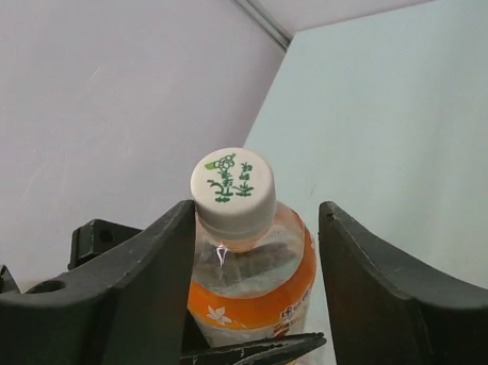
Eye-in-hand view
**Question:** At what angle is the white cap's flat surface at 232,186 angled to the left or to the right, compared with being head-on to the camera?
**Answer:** 4° to the left

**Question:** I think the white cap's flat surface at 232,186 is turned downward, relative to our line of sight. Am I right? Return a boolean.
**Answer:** false

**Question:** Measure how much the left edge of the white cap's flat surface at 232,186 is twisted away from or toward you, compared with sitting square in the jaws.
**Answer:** 1° toward me

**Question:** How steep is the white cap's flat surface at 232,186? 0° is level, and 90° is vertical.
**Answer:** 42°

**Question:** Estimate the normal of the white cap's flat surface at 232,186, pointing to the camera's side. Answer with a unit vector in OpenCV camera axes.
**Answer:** (-0.03, -0.52, -0.85)

